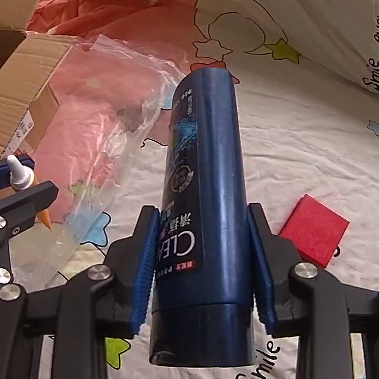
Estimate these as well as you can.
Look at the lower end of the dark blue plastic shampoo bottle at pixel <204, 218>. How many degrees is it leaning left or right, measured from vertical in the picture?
0°.

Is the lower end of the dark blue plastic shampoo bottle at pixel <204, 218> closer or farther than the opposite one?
Closer.

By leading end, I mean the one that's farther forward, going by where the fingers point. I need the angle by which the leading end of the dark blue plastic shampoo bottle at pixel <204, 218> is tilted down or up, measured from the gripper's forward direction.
Up by 33°.

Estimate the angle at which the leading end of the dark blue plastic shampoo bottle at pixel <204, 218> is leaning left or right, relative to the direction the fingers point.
0°.

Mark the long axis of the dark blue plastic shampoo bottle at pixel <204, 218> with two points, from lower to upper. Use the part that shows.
<204, 367> and <204, 67>

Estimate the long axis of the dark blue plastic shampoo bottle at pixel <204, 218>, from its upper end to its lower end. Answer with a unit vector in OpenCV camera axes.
x=-0.03, y=0.85, z=-0.53

